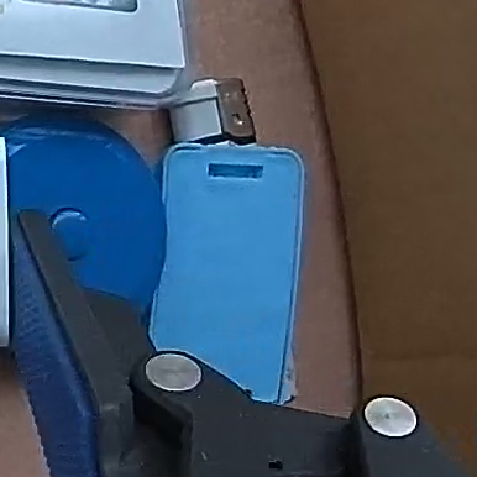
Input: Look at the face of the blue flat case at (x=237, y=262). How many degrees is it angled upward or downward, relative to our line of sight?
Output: Downward by 2 degrees.
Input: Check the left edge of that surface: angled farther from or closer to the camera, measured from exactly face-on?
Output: Closer to the camera.
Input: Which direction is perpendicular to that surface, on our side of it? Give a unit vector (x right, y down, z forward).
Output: (0.41, 0.00, -0.91)
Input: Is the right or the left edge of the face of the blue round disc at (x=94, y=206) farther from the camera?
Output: The right edge.
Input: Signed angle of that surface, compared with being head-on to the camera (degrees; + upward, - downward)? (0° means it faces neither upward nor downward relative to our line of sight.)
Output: 6
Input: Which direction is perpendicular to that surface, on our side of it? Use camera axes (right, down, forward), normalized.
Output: (0.67, -0.07, -0.74)
